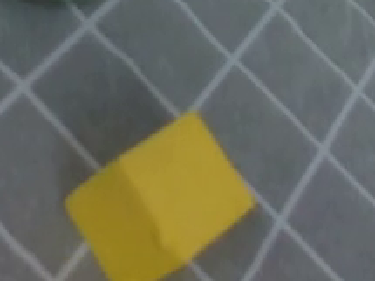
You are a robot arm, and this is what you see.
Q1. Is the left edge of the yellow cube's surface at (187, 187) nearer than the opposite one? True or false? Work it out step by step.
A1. Normal (right, down, forward): [0.53, -0.38, -0.76]
Result: true

